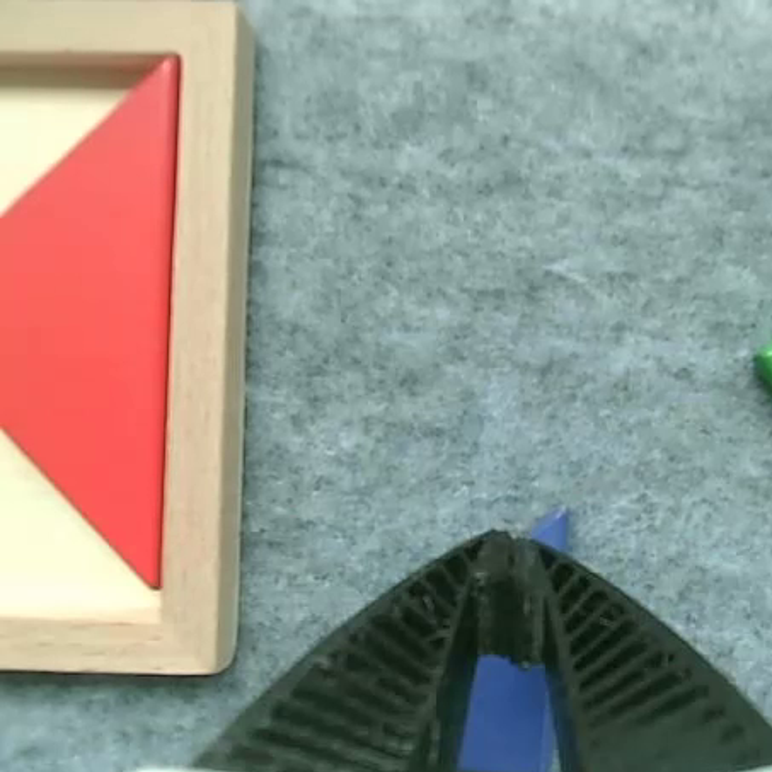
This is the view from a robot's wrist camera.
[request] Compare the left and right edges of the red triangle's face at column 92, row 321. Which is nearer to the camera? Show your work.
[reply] Normal (right, down, forward): x=-0.21, y=-0.06, z=-0.98
Result: The right edge.
